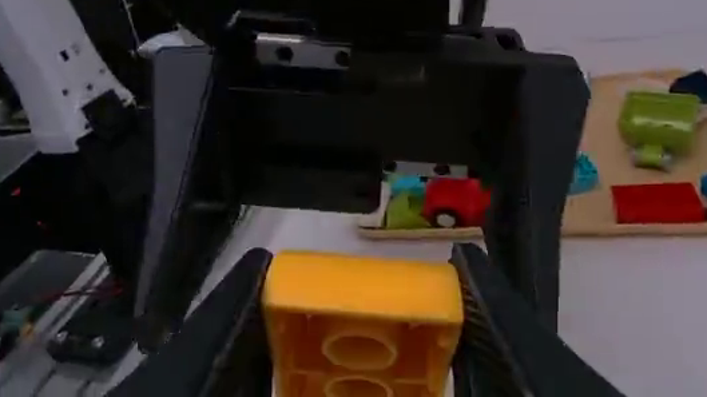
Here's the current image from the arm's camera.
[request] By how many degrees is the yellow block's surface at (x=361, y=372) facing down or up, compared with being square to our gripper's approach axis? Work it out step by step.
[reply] Normal (right, down, forward): x=-0.05, y=0.67, z=-0.74
Fingers: x=0.02, y=-0.62, z=0.78
Result: down by 4°
